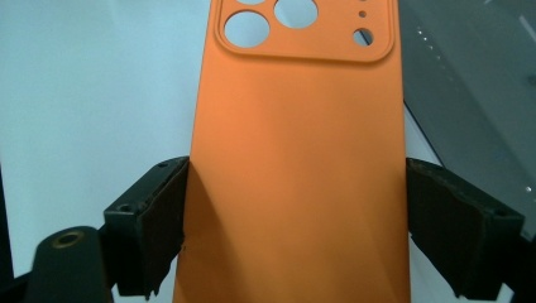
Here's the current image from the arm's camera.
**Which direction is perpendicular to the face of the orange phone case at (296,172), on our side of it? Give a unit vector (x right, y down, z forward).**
(-0.02, -0.19, -0.98)

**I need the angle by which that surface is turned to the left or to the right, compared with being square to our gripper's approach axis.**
to the left by 2°

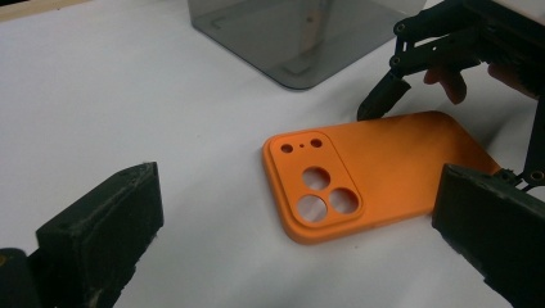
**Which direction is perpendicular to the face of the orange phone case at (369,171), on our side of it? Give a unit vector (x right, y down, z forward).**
(0.10, -0.61, -0.79)

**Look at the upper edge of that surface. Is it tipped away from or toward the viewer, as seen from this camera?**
away from the viewer

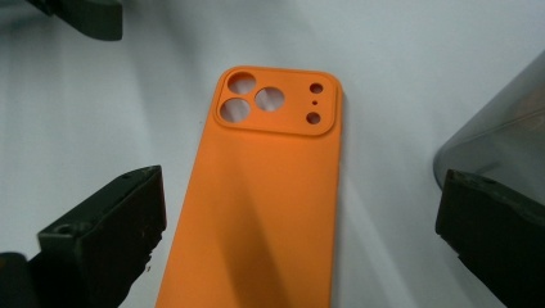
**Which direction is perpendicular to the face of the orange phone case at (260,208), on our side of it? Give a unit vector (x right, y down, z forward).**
(-0.07, -0.39, -0.92)

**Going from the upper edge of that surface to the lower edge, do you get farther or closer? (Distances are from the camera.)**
closer

